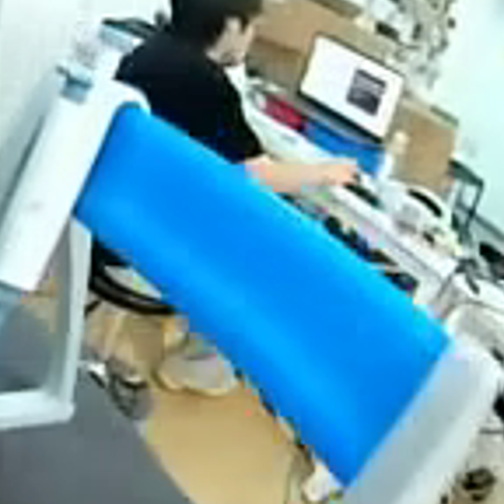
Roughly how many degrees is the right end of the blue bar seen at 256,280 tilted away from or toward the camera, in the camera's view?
34° toward
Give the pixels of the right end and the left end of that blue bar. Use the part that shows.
400,428 and 95,147
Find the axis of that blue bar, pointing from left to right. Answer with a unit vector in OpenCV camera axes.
x=0.66, y=0.52, z=-0.55
